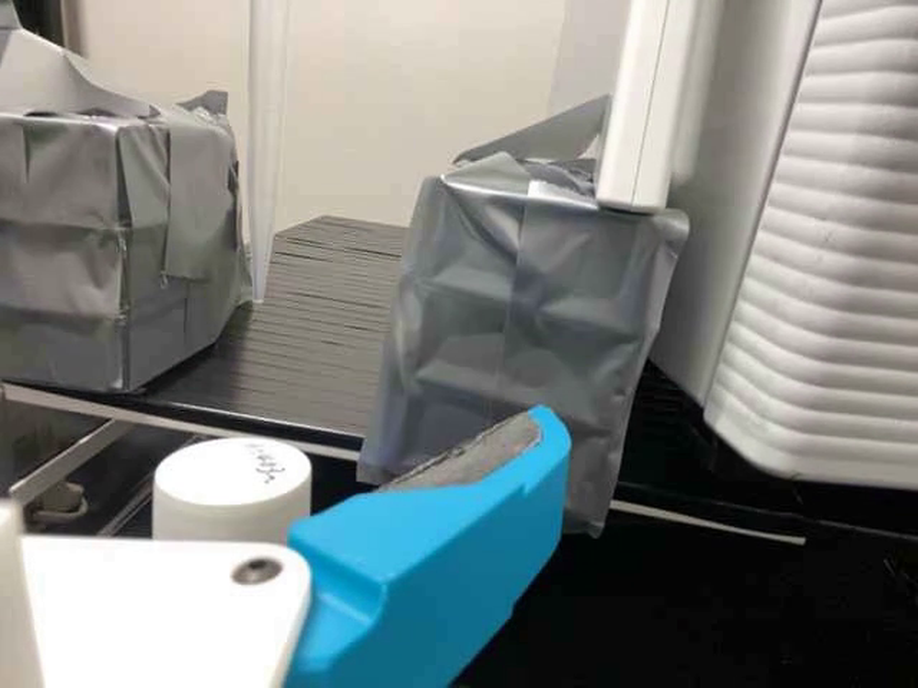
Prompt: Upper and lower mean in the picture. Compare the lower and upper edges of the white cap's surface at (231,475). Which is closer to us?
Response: Lower

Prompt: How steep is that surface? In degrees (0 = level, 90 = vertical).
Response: 86 deg

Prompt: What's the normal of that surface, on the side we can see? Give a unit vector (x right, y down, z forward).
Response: (0.09, -0.91, -0.39)

